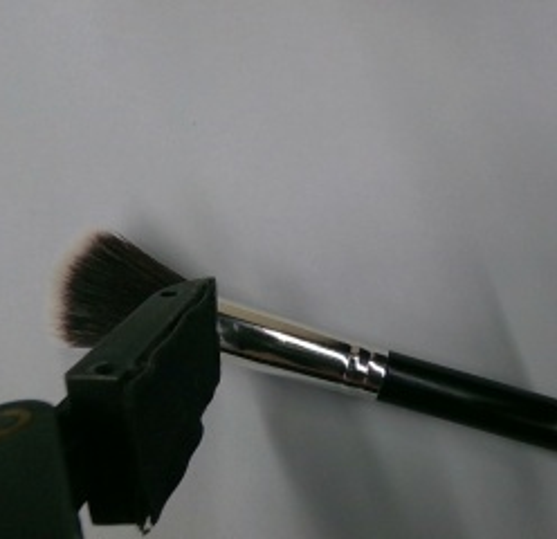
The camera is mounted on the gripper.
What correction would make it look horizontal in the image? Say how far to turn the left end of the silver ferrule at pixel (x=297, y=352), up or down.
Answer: Turn it 18 deg down.
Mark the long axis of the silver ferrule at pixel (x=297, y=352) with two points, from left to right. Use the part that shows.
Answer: (x=210, y=323) and (x=383, y=380)
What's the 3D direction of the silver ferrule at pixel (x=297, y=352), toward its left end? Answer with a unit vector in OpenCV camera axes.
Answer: (-0.94, -0.31, 0.16)
